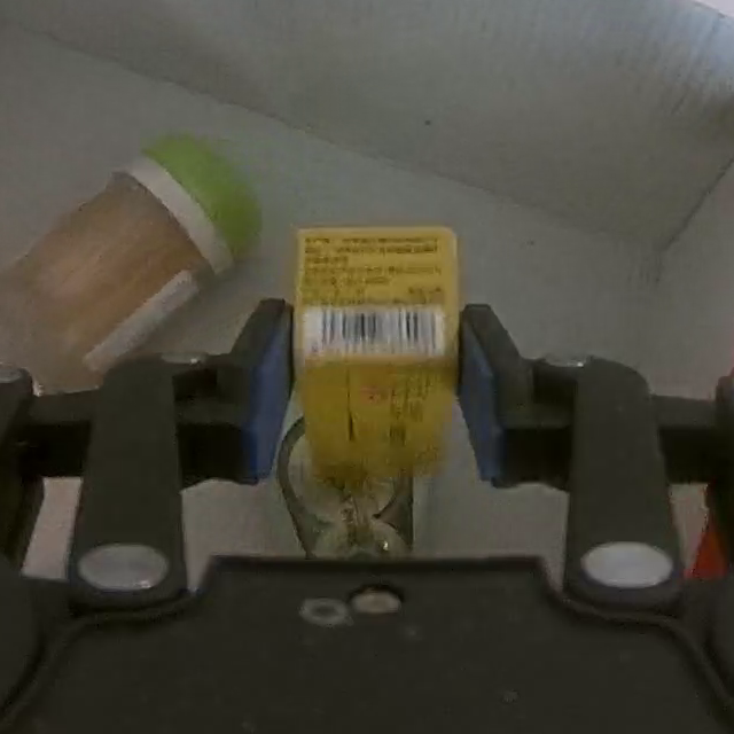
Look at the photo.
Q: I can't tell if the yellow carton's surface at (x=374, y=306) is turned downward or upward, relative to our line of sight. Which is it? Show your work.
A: Normal (right, down, forward): x=-0.01, y=-0.39, z=-0.92
Result: up
